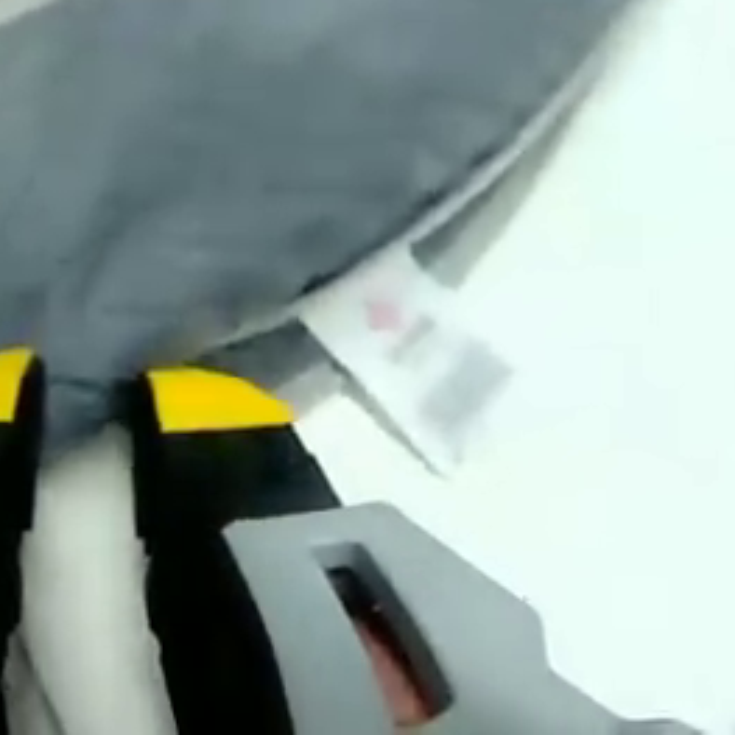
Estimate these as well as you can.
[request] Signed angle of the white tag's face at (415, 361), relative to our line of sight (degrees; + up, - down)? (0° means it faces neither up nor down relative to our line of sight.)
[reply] 26
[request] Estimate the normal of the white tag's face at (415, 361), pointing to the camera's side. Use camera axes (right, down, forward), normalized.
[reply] [0.06, -0.43, -0.90]
